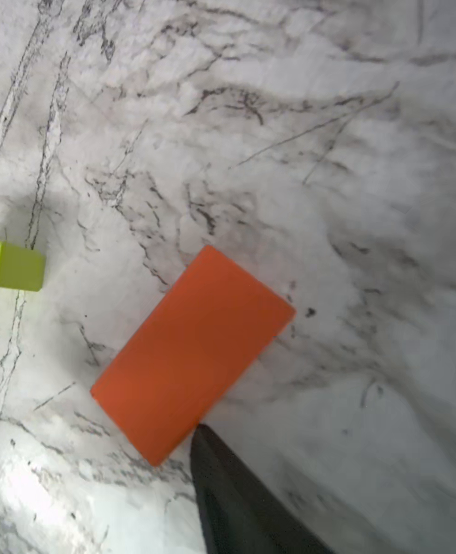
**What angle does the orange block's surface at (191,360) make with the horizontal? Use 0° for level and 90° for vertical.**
1 deg

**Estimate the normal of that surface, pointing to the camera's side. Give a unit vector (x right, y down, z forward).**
x=0.04, y=-0.07, z=-1.00

